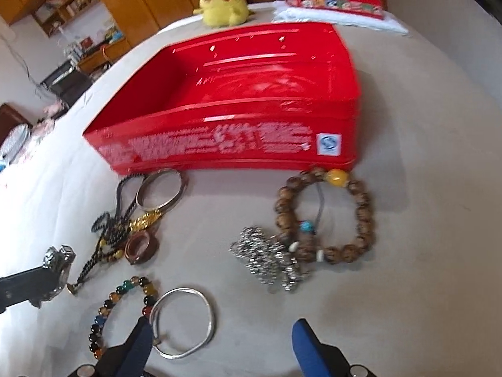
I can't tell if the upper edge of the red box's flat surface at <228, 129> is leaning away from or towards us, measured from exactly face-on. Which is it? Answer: Towards us
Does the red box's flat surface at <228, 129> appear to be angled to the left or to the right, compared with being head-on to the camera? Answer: To the left
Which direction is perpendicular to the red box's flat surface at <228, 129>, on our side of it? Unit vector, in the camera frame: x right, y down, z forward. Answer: (-0.20, 0.77, -0.61)
